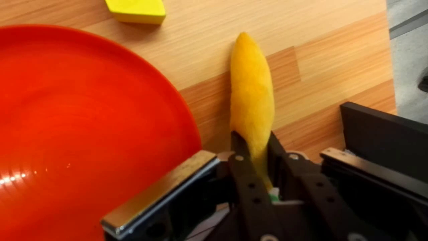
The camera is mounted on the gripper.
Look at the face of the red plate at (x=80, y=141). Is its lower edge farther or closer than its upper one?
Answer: farther
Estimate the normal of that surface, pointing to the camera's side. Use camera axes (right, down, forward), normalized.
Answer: [0.22, 0.26, -0.94]
